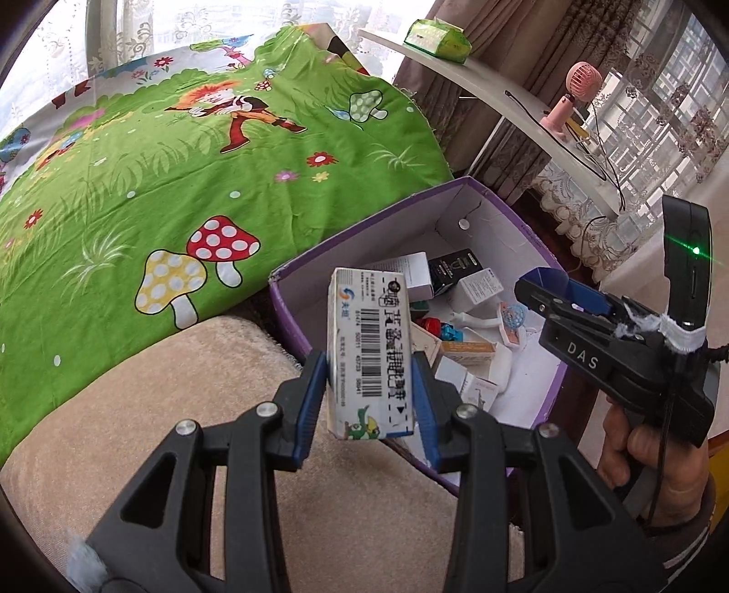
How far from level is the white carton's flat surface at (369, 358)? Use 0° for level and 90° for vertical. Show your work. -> Normal (right, down, forward): x=0.18, y=-0.38, z=-0.91
Up: x=0.24, y=-0.46, z=-0.85
Result: 7 degrees.
